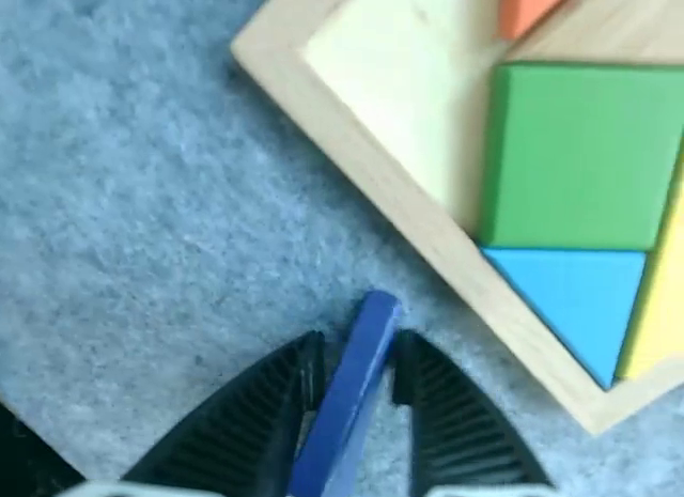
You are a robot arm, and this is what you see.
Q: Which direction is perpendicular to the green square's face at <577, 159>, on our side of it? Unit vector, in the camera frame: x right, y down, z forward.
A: [-0.05, 0.38, -0.92]
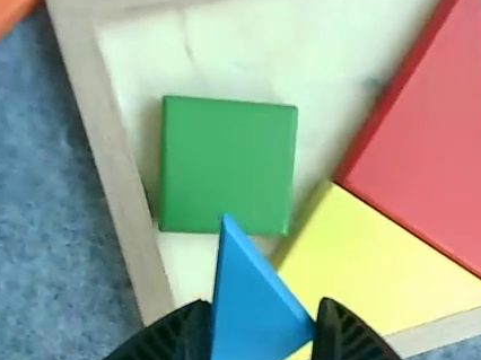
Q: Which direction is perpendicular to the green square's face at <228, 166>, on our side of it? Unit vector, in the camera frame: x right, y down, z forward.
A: [0.17, 0.09, -0.98]
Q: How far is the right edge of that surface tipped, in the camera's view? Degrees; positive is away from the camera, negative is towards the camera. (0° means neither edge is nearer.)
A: 8
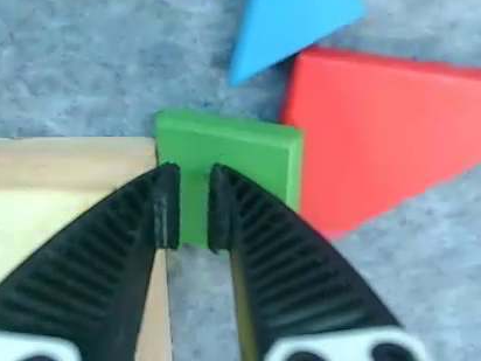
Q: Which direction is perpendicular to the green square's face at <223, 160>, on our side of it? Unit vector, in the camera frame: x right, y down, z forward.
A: [-0.34, 0.51, -0.79]
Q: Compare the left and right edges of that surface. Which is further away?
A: the left edge
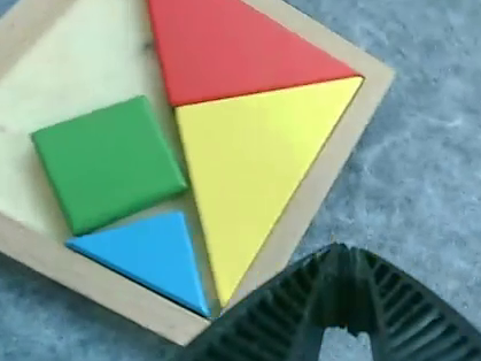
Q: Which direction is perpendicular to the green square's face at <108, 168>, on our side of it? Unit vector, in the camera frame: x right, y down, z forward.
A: [0.03, -0.25, -0.97]
